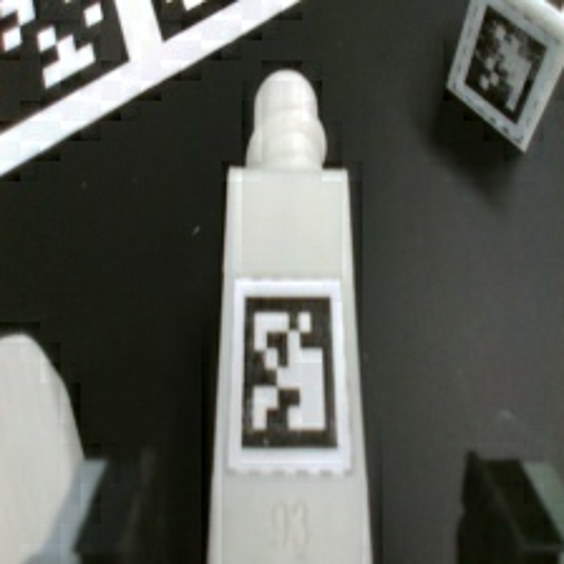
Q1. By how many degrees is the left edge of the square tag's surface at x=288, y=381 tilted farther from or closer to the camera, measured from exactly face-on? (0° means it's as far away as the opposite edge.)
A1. closer by 2°

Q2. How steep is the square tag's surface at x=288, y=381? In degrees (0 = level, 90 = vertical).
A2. 1°

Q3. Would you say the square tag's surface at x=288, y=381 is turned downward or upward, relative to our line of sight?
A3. up

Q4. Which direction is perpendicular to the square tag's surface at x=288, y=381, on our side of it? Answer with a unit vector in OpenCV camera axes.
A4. x=0.01, y=-0.53, z=-0.85

